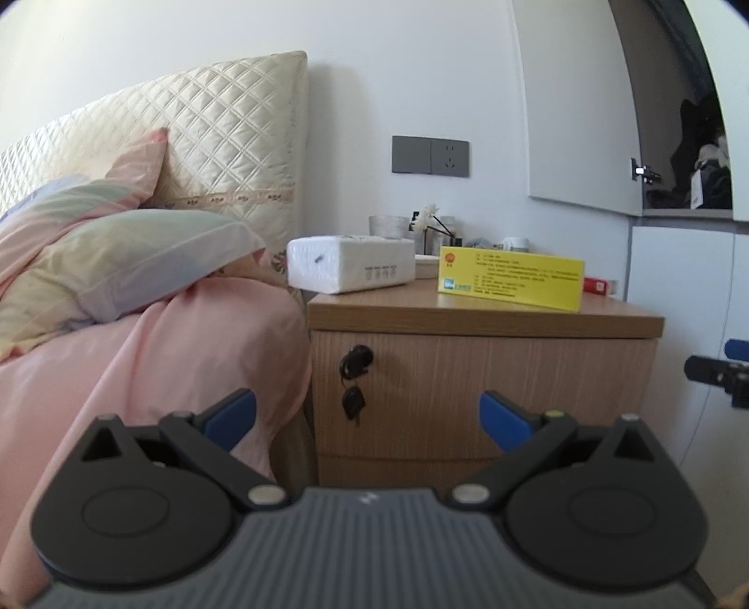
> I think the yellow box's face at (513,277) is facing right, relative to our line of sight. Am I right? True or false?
false
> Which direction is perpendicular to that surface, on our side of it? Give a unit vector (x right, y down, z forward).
x=-0.56, y=0.14, z=-0.82
